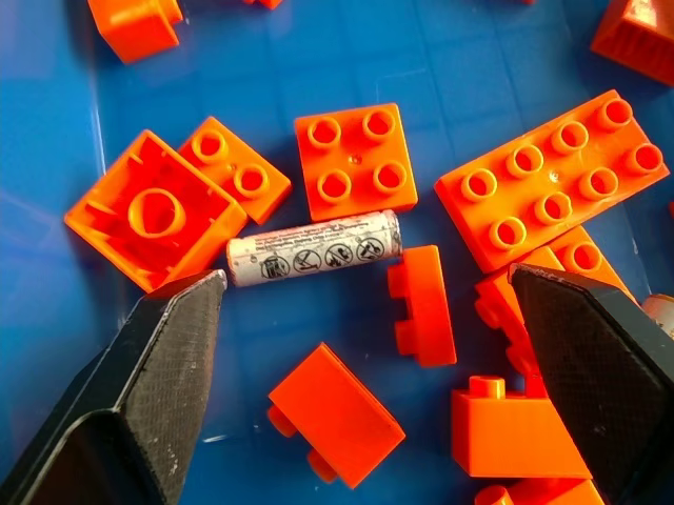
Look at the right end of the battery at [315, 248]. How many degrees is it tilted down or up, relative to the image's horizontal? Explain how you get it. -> Ends: right [400, 230]; left [229, 267]
Result: up by 12 degrees
